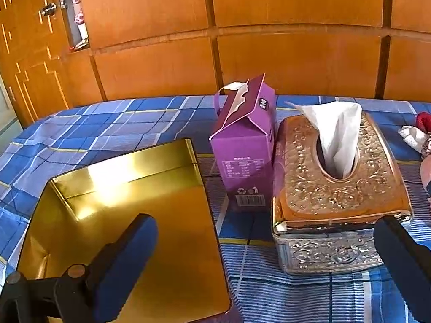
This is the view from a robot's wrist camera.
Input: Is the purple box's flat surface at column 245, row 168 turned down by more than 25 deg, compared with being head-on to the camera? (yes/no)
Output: yes
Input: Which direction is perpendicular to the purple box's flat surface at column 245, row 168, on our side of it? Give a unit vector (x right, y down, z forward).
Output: (-0.19, 0.65, -0.74)
